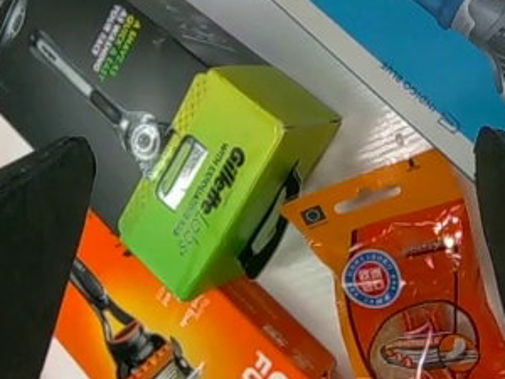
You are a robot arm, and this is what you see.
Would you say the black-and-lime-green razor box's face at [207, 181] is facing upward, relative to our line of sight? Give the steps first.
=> Normal (right, down, forward): x=-0.52, y=0.14, z=-0.84
Result: no
